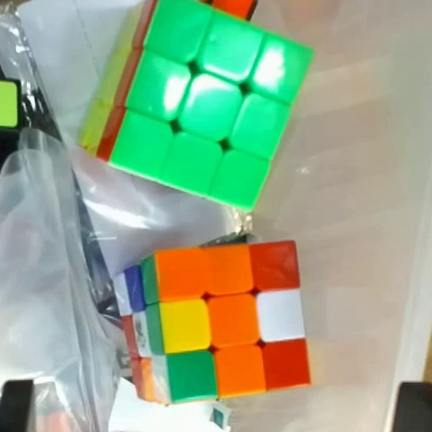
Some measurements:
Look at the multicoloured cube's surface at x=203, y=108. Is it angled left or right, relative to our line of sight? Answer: Right.
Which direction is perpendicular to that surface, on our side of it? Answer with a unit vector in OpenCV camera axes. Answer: [0.29, 0.18, -0.94]
